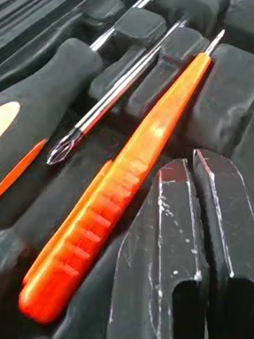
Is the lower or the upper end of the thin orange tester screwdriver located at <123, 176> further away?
upper

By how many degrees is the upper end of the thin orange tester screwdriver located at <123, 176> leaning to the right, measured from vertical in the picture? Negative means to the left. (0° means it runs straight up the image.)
34

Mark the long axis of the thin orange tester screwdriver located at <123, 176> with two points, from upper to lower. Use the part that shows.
<210, 48> and <28, 316>

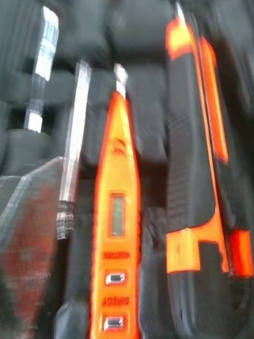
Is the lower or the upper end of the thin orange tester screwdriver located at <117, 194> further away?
upper

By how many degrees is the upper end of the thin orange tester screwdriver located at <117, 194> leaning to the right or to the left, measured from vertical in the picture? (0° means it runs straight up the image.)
1° right

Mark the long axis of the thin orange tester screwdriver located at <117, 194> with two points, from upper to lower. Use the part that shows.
<120, 65> and <113, 338>

